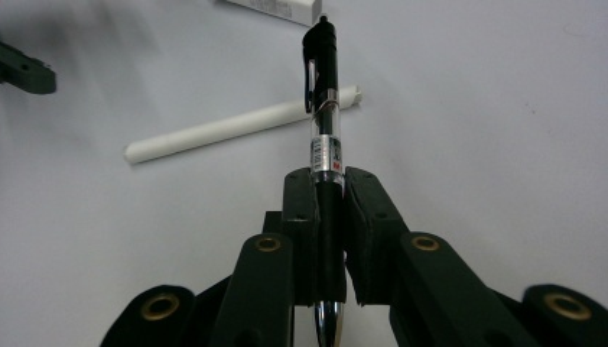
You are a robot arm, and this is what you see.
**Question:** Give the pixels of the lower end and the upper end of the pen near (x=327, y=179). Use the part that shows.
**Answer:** (x=333, y=346) and (x=321, y=16)

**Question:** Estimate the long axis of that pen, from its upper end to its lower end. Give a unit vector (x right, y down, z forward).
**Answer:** x=0.00, y=0.92, z=-0.39

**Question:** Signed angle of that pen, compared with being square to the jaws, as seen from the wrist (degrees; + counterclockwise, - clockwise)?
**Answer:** 0

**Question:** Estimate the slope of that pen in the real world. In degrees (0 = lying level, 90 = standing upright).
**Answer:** 3°

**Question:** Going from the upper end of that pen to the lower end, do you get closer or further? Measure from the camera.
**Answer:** closer

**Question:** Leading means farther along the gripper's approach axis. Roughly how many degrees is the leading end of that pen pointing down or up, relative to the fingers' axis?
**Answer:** 49° up

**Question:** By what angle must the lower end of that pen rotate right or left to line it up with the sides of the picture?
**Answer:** turn it 2° left

